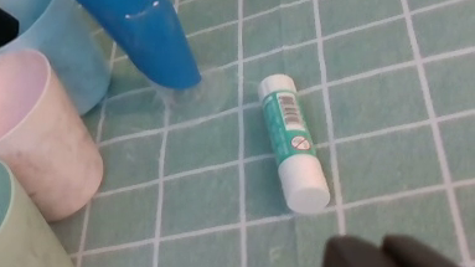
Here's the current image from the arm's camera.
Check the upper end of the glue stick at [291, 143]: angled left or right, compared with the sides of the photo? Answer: left
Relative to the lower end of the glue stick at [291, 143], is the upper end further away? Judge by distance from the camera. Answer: yes
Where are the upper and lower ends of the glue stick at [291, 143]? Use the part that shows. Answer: [271, 75] and [312, 213]
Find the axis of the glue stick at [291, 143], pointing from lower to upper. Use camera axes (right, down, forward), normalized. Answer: x=-0.16, y=-0.73, z=0.66
